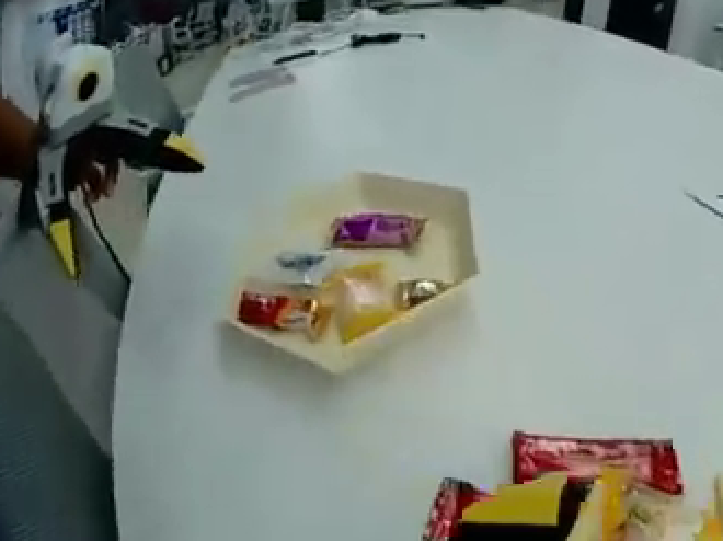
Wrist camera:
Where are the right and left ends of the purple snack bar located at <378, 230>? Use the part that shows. <426, 231> and <331, 230>
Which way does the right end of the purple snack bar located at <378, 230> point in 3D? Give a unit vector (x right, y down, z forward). x=0.95, y=0.01, z=-0.32
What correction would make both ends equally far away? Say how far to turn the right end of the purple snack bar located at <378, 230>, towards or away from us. turn it away from us by 17°
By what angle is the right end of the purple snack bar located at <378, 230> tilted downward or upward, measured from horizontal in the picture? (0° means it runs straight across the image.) 0°
